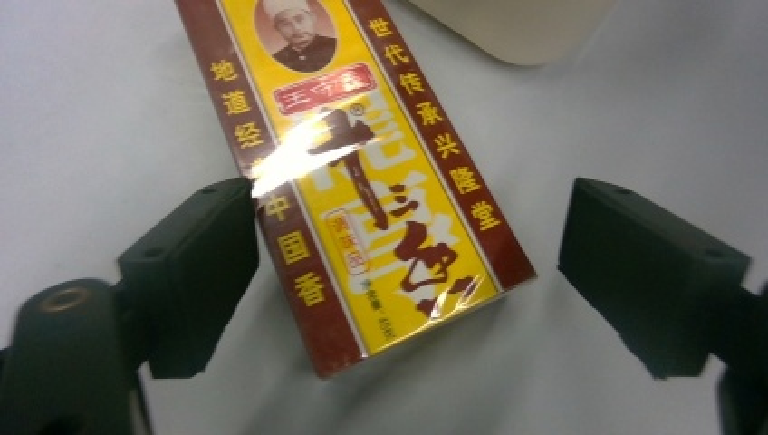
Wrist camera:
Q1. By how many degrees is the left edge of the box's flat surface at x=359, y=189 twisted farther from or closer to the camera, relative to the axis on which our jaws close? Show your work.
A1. Normal (right, down, forward): x=0.11, y=-0.34, z=-0.94
Line between the fingertips: x=1.00, y=0.00, z=0.00
Result: 6 degrees closer

